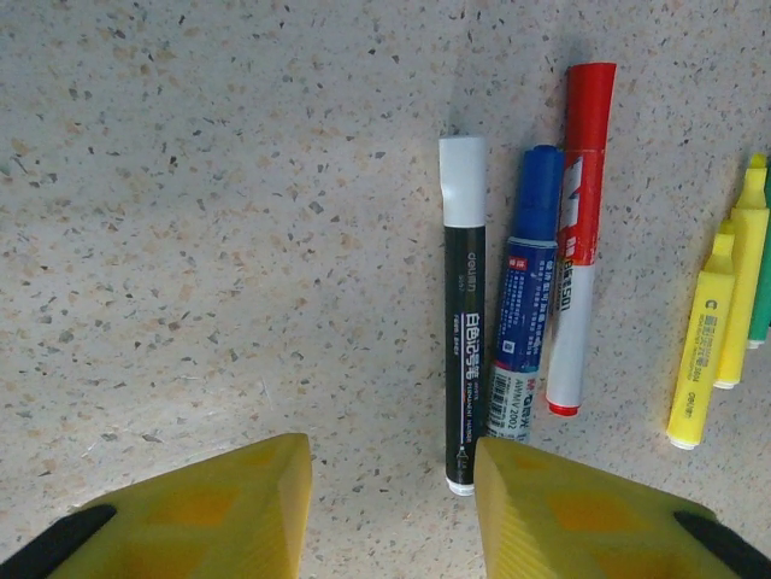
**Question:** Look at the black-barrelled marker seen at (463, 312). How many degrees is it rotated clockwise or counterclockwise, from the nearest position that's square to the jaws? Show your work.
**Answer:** Ends: upper (464, 135); lower (461, 495)
Axis, lower to upper (right, down, forward): x=-0.04, y=-0.96, z=-0.28
Fingers: x=0.02, y=-0.46, z=0.89
Result: counterclockwise by 2 degrees

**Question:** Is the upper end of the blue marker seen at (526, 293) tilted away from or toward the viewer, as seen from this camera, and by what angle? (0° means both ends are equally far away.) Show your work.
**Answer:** Ends: upper (543, 145); lower (508, 439)
Axis, lower to upper (right, down, forward): x=0.07, y=-0.98, z=-0.17
Result: toward the viewer by 10 degrees

